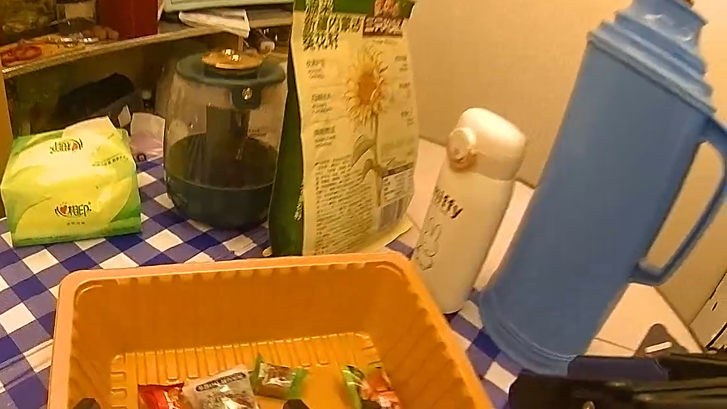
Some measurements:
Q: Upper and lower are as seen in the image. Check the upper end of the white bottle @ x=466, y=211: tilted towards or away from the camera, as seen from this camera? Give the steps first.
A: Ends: upper x=493, y=111; lower x=431, y=308
Axis, lower to upper (right, down, forward): (0.18, -0.85, -0.49)
Result: towards the camera
